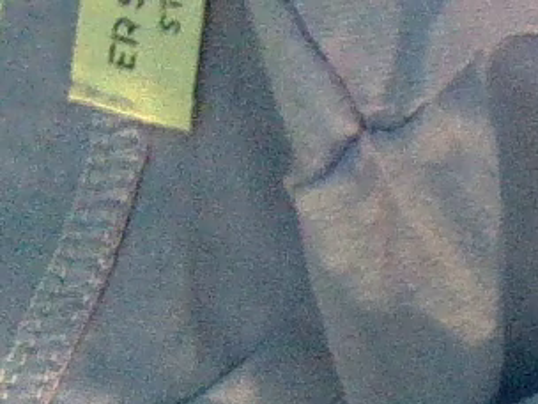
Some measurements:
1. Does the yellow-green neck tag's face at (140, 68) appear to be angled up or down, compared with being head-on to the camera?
Up
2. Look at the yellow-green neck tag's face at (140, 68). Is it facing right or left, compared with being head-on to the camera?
Left
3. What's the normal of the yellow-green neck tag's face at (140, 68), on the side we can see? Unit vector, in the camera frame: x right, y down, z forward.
x=-0.23, y=-0.09, z=-0.97
